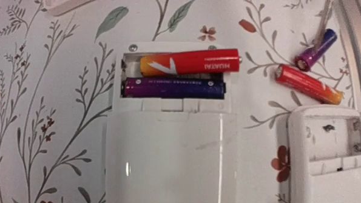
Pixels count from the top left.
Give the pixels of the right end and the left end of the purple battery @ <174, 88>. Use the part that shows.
<224, 89> and <123, 89>

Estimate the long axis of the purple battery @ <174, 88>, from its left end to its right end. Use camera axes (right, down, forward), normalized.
(1.00, 0.00, 0.03)

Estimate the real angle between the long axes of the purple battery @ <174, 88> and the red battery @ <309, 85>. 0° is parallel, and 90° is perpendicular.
18°

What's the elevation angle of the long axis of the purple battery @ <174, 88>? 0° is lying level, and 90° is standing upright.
1°

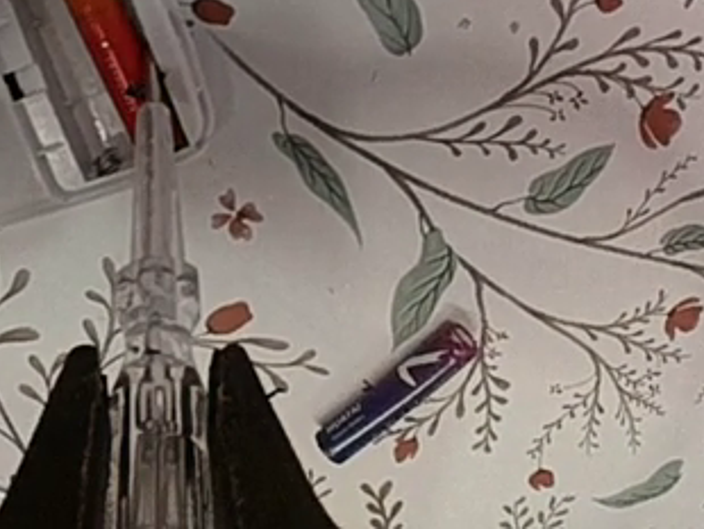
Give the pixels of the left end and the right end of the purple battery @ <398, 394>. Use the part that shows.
<323, 452> and <469, 332>

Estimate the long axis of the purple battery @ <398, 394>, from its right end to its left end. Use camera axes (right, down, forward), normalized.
(-0.72, 0.67, 0.19)

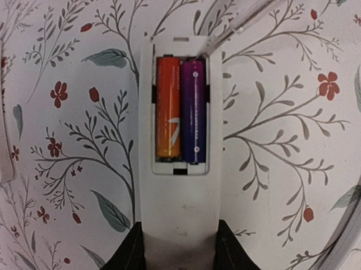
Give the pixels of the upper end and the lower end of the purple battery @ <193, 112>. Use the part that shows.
<191, 60> and <195, 163>

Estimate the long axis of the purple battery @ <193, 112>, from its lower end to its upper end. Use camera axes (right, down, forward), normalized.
(-0.03, -1.00, -0.05)

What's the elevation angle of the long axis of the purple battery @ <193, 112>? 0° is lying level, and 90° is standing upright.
1°

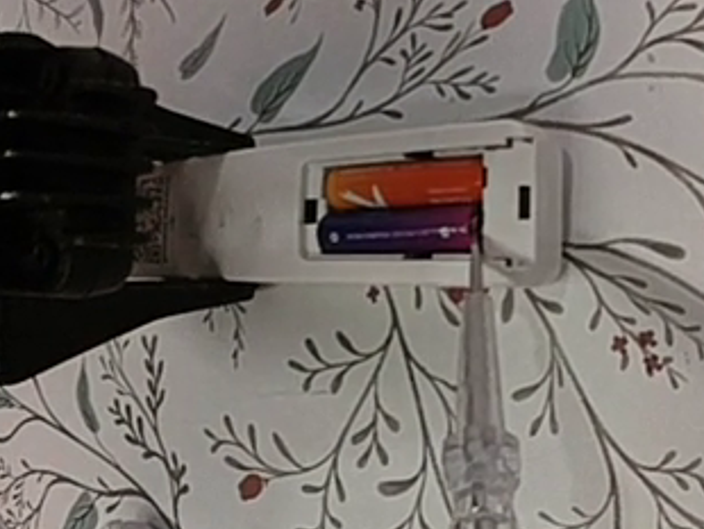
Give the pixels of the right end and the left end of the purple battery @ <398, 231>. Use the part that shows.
<478, 228> and <318, 235>

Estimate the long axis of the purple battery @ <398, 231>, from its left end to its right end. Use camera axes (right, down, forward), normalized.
(0.79, -0.02, -0.61)

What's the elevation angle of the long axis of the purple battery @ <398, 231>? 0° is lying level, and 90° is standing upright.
0°

